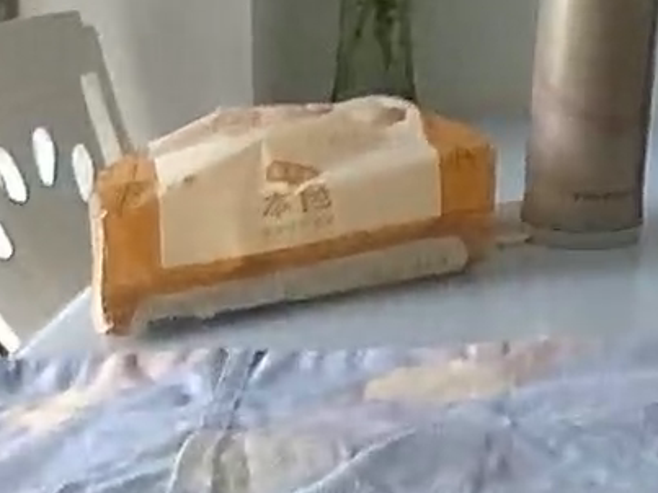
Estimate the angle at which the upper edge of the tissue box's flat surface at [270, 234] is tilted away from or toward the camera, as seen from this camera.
Away by 1°

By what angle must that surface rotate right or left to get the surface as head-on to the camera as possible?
Turn it left by 6°

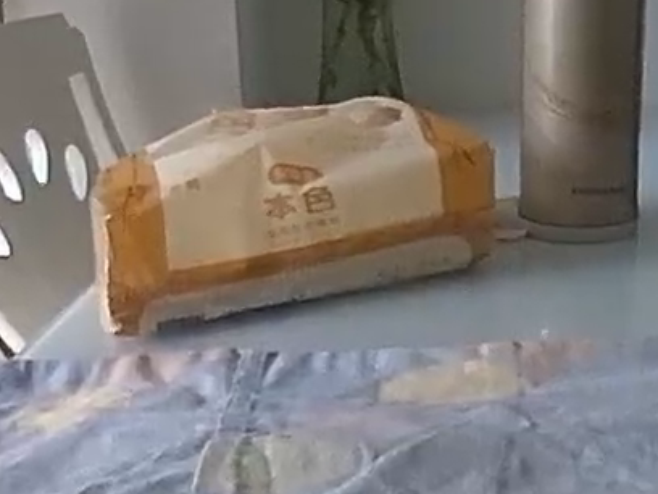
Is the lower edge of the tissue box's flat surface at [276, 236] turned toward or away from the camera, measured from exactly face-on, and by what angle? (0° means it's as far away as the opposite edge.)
0°

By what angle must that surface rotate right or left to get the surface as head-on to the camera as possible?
Turn it left by 7°

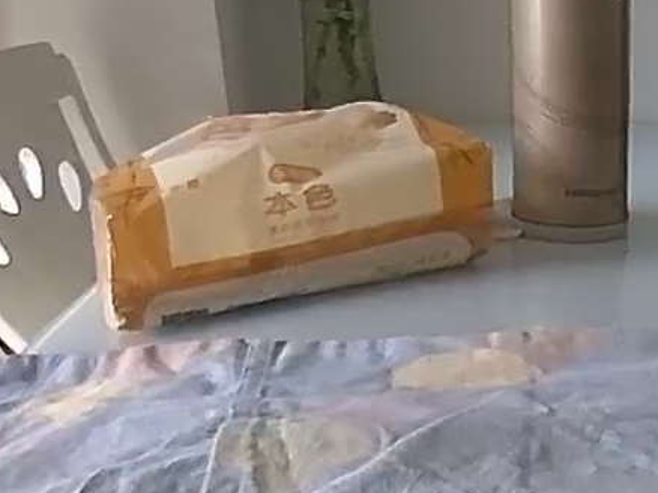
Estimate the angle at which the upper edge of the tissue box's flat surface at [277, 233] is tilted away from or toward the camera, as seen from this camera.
Away by 2°

